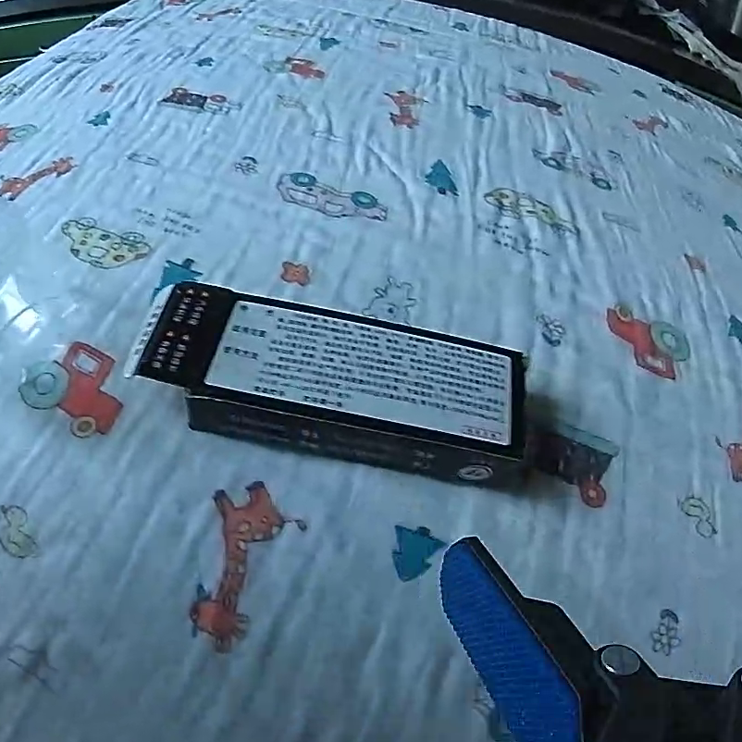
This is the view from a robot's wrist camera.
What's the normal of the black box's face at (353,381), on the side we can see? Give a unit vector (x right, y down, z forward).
[0.11, -0.60, -0.80]

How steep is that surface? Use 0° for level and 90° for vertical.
1 degree

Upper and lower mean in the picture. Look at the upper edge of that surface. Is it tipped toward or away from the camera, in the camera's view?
away from the camera

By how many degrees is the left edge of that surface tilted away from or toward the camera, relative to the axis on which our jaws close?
7 degrees away from the camera

